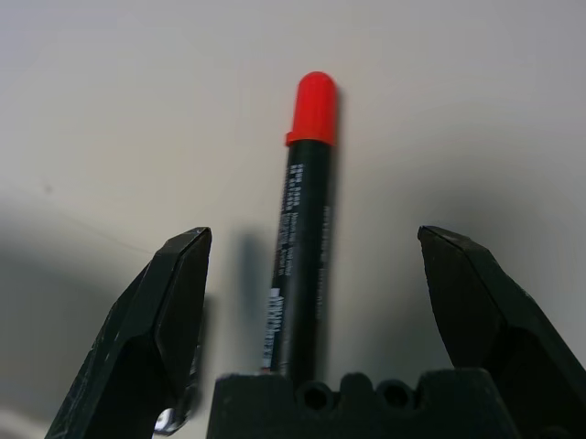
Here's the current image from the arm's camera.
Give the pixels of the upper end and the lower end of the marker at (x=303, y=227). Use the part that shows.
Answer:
(x=320, y=72) and (x=285, y=384)
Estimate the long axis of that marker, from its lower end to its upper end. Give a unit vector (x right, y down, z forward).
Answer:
x=0.12, y=-0.96, z=0.25
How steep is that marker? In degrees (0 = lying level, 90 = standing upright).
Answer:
1 degree
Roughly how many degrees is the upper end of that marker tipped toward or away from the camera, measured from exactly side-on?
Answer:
16 degrees away
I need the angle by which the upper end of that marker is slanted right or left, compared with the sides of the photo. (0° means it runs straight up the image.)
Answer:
6 degrees right
